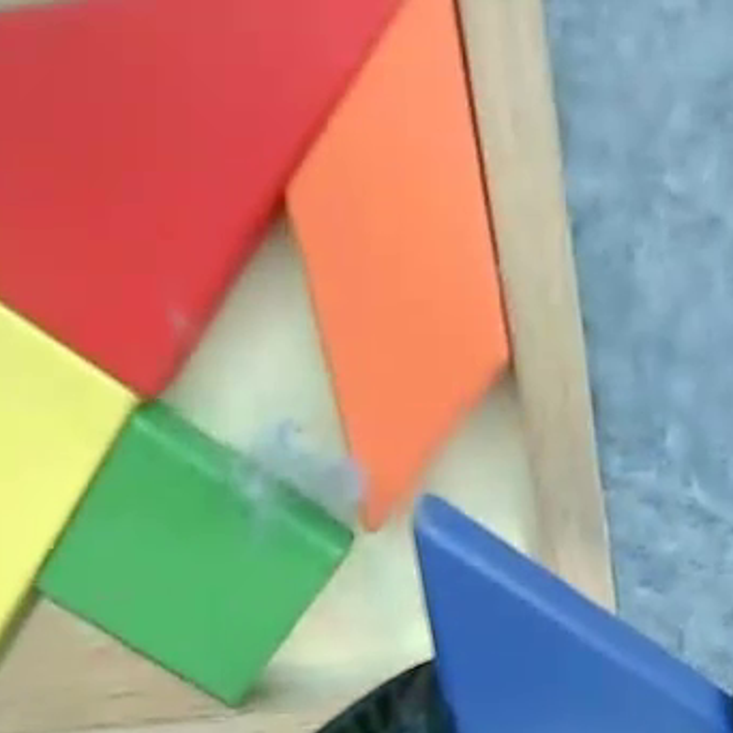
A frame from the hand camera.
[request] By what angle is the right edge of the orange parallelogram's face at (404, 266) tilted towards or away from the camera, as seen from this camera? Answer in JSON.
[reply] {"direction": "towards", "degrees": 9}
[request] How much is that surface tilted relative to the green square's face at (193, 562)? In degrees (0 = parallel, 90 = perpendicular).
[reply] 1 degree
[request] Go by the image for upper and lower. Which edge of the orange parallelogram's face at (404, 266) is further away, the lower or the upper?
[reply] lower
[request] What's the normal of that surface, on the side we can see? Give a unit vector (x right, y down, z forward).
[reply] [-0.19, 0.24, -0.95]
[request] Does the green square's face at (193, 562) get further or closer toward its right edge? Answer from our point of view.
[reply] closer
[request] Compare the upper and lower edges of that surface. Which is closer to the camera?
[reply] upper
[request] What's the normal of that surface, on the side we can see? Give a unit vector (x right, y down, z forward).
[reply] [-0.21, 0.24, -0.95]
